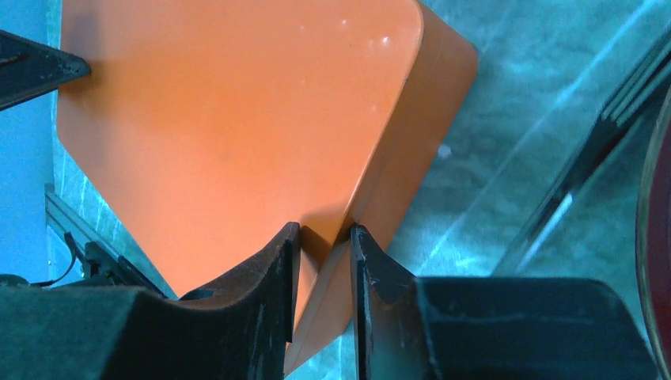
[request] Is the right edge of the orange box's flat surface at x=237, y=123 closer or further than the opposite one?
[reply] closer
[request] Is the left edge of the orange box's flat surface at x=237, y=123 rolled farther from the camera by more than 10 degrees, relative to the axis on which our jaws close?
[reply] yep
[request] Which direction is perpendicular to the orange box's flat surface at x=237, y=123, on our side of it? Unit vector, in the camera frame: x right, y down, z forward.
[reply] x=-0.59, y=0.07, z=-0.81
